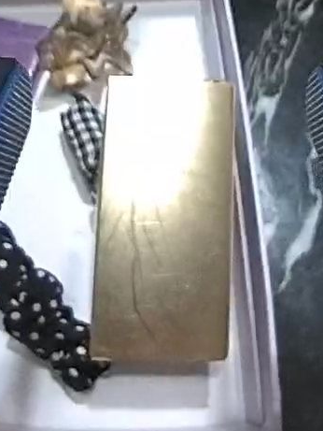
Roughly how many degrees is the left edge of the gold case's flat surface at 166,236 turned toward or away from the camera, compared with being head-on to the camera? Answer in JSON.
{"direction": "toward", "degrees": 3}
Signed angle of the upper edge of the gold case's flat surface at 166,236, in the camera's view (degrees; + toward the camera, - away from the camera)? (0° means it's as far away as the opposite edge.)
0
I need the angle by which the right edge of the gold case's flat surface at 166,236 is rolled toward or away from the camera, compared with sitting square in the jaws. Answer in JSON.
{"direction": "away", "degrees": 3}
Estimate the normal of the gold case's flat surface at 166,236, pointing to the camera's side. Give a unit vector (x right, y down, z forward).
x=0.05, y=-0.04, z=-1.00
